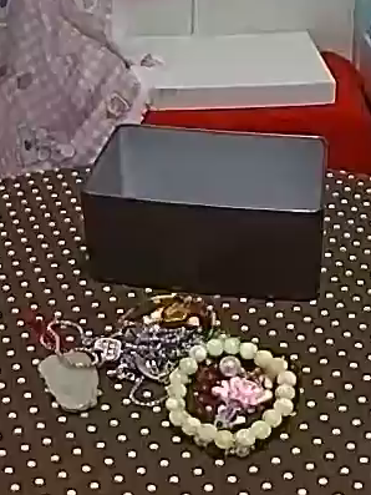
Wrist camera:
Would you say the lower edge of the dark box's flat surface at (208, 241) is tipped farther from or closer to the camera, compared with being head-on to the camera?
farther from the camera
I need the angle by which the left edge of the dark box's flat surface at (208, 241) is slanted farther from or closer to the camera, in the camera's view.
farther from the camera by 12°
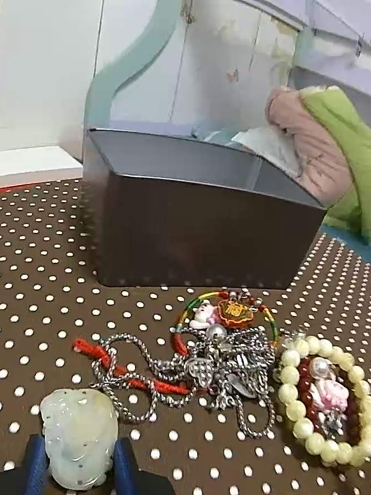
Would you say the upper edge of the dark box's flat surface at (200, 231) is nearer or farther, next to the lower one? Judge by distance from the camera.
nearer
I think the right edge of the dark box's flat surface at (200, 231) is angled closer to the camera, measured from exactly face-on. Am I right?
no
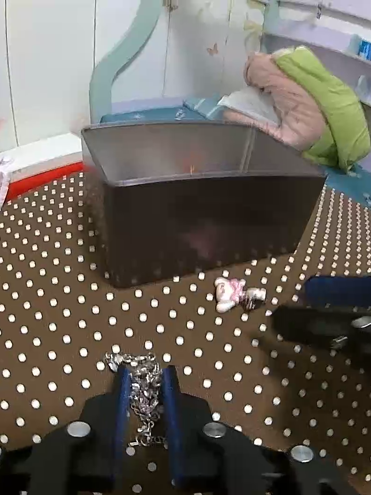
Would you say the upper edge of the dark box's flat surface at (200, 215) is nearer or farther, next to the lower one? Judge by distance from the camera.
nearer
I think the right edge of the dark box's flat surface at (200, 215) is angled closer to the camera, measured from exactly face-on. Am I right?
no
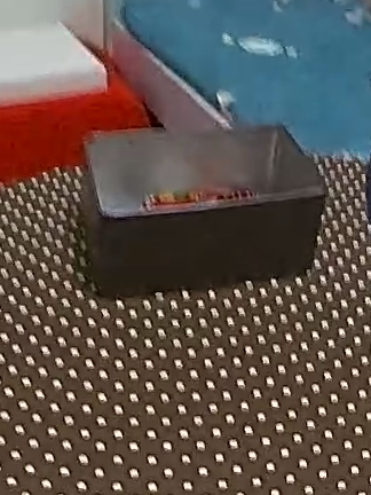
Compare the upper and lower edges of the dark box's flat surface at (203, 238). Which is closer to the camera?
the upper edge
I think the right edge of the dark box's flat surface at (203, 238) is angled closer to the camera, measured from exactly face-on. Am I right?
no
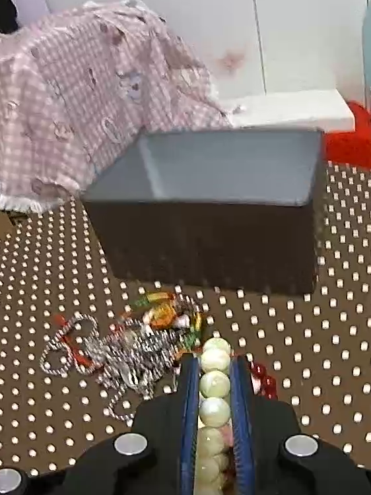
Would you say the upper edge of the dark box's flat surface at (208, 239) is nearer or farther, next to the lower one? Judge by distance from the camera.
nearer
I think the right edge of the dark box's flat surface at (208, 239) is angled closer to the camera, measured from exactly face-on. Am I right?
yes
